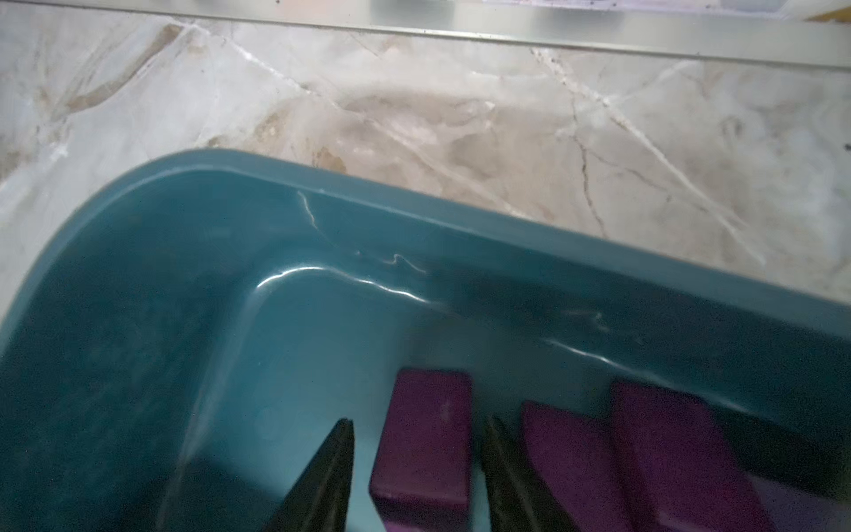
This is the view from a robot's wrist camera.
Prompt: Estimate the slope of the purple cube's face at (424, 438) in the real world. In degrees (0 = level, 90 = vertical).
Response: 39°

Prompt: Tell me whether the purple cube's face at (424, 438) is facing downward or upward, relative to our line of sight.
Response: Upward

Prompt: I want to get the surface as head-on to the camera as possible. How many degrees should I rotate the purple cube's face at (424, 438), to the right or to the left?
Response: Turn it 3° to the right

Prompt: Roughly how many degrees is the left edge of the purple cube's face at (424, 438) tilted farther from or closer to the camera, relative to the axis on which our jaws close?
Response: 3° farther from the camera

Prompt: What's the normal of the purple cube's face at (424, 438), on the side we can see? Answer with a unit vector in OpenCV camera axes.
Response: x=-0.04, y=-0.76, z=-0.64

